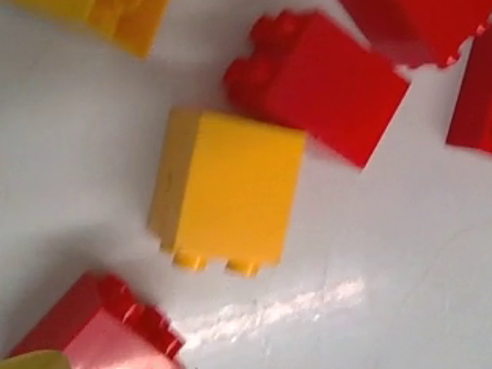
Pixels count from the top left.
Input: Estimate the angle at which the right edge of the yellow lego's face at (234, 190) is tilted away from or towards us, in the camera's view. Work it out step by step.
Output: Normal (right, down, forward): x=0.34, y=0.16, z=-0.93
Result: away by 19 degrees
